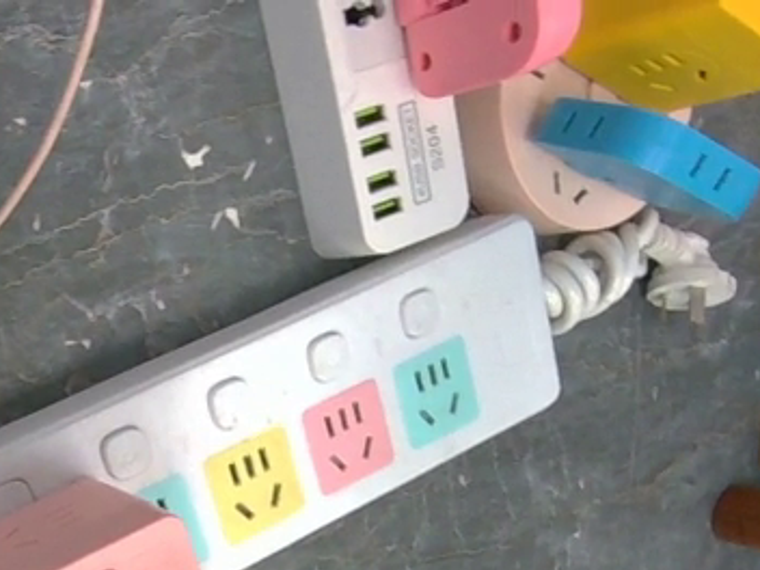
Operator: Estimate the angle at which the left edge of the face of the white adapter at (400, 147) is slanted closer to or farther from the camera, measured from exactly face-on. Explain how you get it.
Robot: Normal (right, down, forward): x=0.64, y=0.01, z=-0.77
Result: closer by 41 degrees
